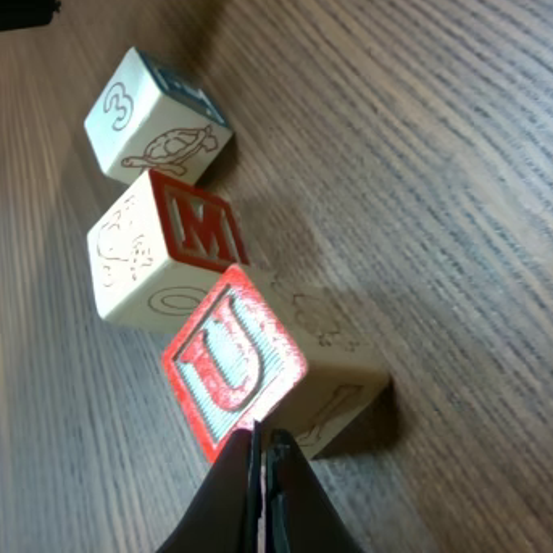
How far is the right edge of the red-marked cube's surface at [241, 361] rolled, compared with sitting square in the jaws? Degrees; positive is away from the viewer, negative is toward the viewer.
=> -39
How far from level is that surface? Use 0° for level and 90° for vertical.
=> 2°
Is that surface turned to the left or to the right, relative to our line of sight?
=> To the left
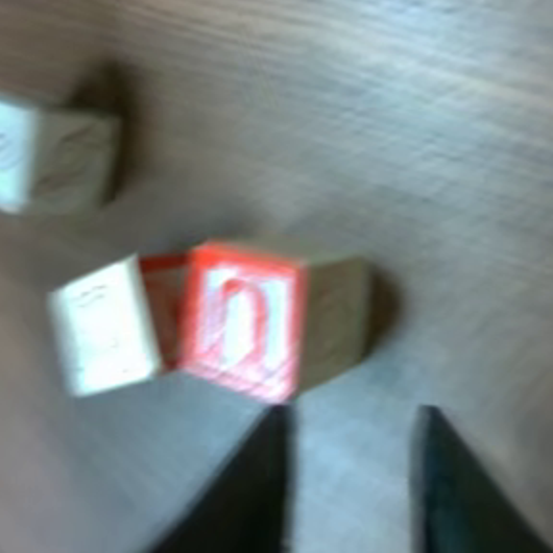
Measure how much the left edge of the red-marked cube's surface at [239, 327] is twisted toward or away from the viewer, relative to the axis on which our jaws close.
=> 29° away from the viewer
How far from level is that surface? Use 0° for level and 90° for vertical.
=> 1°
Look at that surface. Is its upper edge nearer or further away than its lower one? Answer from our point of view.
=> Nearer
